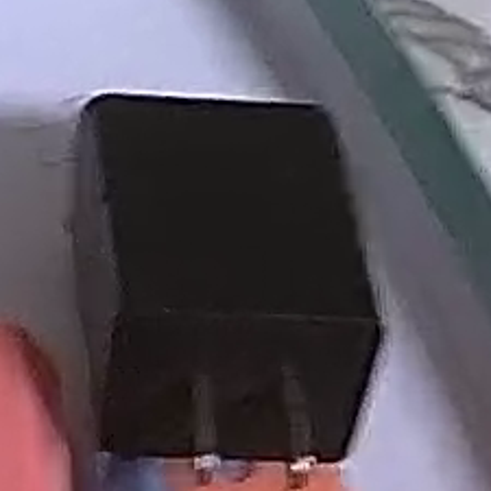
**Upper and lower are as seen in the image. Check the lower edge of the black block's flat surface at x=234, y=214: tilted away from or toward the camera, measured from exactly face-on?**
Toward the camera

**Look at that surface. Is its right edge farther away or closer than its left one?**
Farther away

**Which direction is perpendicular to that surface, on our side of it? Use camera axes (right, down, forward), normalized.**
[0.16, -0.74, -0.65]

